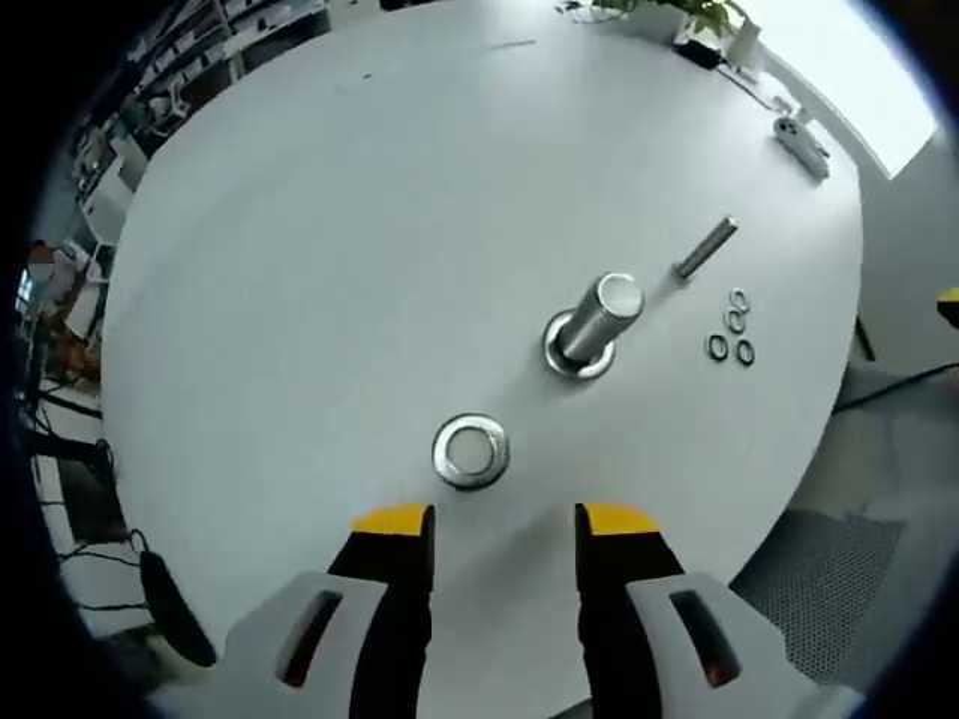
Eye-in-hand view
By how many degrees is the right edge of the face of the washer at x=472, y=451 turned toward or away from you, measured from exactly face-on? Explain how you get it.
Normal (right, down, forward): (-0.02, -0.26, -0.97)
Result: 3 degrees toward
